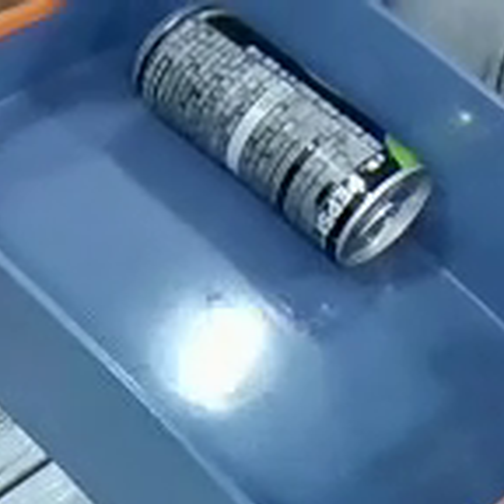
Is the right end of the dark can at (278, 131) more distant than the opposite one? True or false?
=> false
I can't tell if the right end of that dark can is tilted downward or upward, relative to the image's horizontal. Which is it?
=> downward
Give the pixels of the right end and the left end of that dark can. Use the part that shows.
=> (407, 228) and (145, 40)
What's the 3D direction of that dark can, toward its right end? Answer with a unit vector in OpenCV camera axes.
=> [0.72, 0.59, -0.38]
